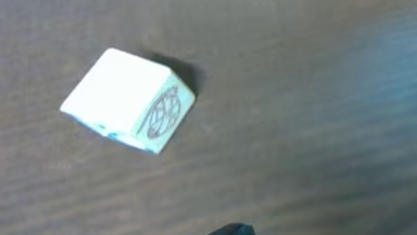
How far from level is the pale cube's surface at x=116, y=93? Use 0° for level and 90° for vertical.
2 degrees
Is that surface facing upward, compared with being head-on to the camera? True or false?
true
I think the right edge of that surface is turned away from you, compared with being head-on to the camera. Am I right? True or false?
false
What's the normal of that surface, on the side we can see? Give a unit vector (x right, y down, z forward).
[-0.33, -0.37, -0.87]
